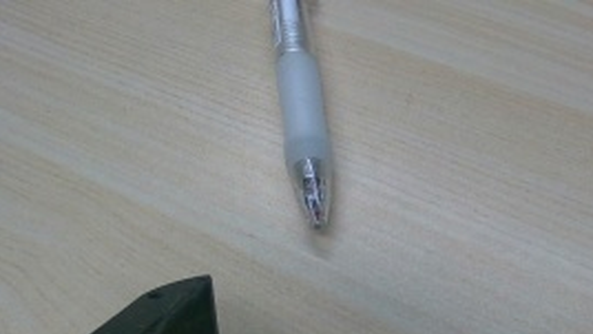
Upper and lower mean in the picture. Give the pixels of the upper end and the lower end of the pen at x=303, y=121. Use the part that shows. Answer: x=284, y=0 and x=320, y=228
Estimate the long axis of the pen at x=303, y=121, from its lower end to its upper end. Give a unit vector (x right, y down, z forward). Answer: x=-0.10, y=-0.80, z=0.59
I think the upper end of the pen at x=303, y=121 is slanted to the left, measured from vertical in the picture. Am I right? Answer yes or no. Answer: yes
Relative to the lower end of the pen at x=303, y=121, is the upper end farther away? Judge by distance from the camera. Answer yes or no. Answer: yes
